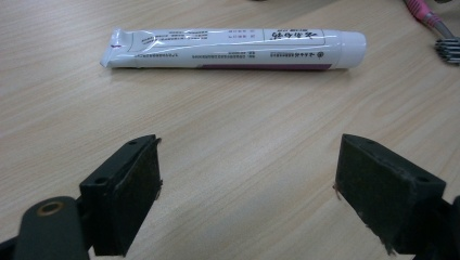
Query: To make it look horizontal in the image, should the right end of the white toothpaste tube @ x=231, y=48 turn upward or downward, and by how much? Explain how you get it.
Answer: Ends: right x=365, y=49; left x=98, y=49
Result: 0 degrees.
